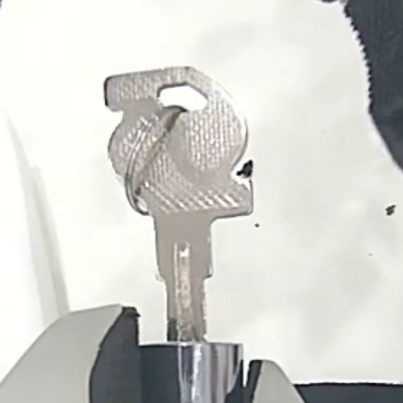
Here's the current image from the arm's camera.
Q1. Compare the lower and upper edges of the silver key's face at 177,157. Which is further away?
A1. the upper edge

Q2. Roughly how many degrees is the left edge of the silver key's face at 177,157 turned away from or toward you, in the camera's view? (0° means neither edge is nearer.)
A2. 3° away from me

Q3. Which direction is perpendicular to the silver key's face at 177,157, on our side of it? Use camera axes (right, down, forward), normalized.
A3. x=-0.02, y=-0.20, z=-0.98

